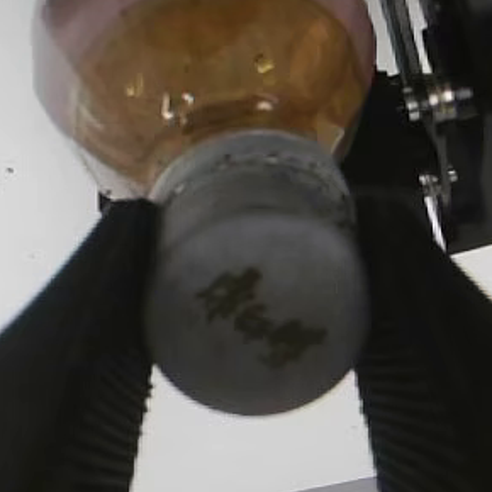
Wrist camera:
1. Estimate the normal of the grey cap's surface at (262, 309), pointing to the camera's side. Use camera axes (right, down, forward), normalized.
(0.01, 0.36, -0.93)
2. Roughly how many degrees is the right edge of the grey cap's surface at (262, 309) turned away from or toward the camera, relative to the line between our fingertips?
0 degrees.
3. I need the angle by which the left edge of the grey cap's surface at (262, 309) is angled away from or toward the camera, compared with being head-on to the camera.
2 degrees toward the camera.
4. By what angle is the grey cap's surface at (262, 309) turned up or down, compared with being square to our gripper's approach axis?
14 degrees up.
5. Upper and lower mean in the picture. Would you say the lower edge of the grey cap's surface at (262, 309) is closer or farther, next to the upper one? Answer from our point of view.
Farther.
